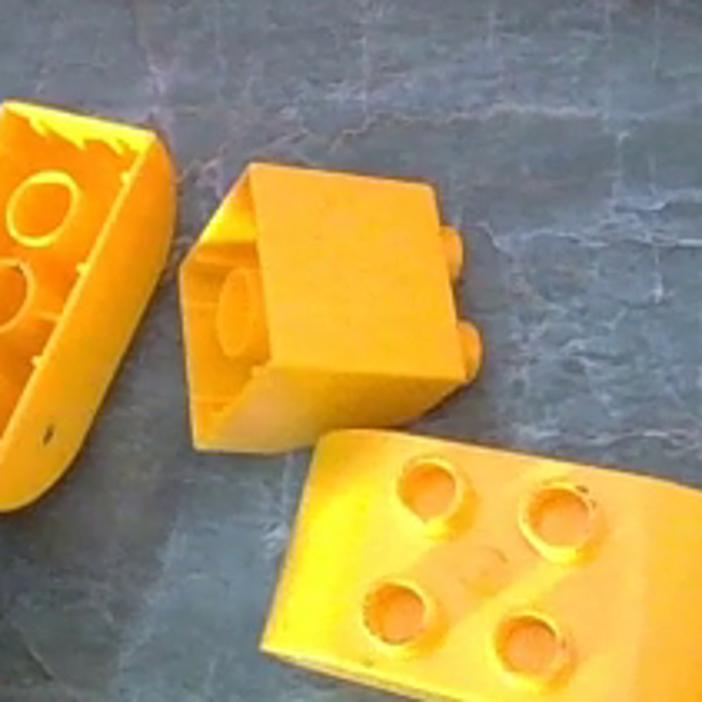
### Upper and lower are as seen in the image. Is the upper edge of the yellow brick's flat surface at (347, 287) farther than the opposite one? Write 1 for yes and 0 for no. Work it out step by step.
Normal (right, down, forward): [0.45, -0.42, -0.79]
Result: 1

